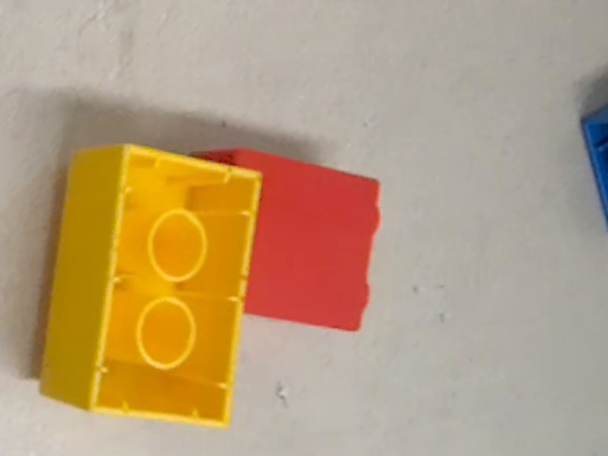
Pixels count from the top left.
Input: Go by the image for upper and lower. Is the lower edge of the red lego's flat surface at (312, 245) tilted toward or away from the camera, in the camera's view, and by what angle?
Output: away from the camera by 2°
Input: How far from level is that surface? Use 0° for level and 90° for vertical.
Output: 0°
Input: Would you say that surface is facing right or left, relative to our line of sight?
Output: right
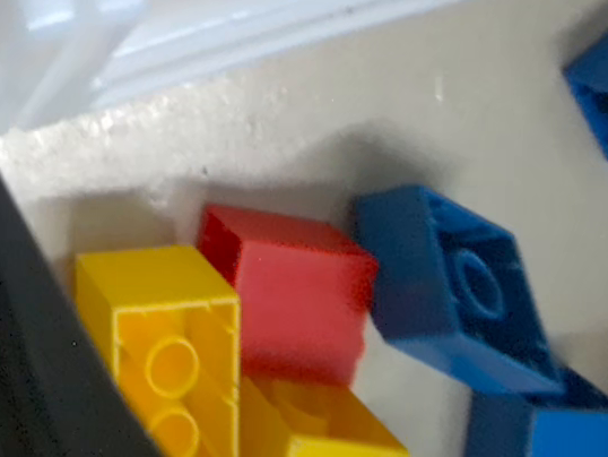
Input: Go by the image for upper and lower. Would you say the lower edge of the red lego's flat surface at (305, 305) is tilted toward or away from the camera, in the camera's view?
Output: away from the camera
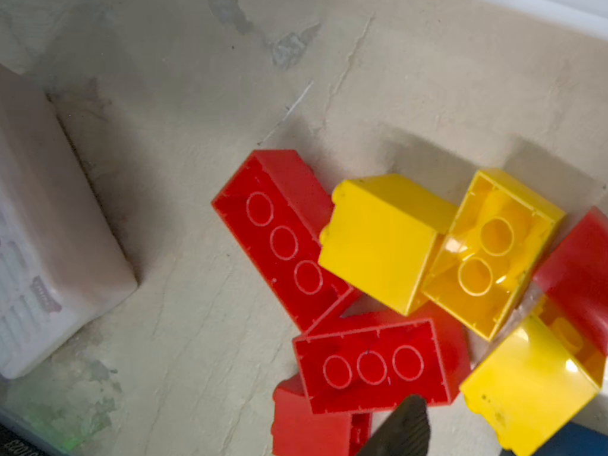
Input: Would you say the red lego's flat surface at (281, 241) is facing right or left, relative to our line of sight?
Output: left
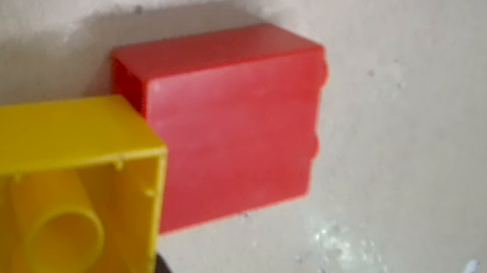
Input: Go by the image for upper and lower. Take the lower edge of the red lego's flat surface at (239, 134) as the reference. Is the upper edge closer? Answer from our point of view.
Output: yes
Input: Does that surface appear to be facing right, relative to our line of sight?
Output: yes
